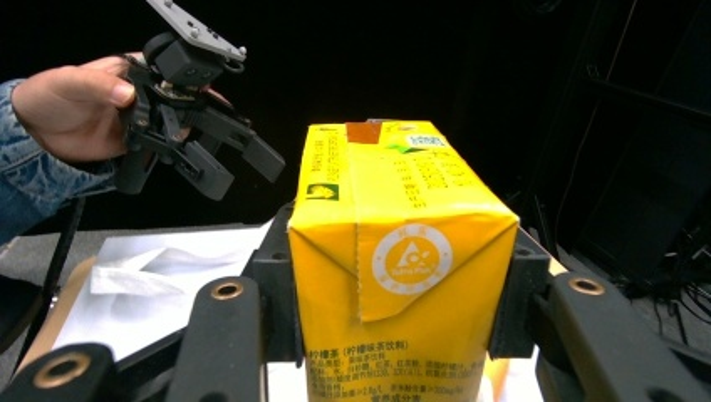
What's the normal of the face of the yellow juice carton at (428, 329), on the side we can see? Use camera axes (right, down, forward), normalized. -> (0.10, 0.40, -0.91)
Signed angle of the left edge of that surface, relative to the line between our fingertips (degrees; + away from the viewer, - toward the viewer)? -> -5
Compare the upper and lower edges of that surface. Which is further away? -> lower
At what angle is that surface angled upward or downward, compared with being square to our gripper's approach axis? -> down by 6°
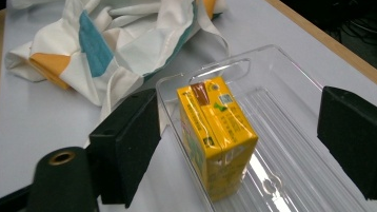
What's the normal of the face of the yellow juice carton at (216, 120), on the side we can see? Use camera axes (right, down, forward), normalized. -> (-0.08, -0.59, -0.80)
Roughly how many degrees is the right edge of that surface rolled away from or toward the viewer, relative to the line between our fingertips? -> away by 1°
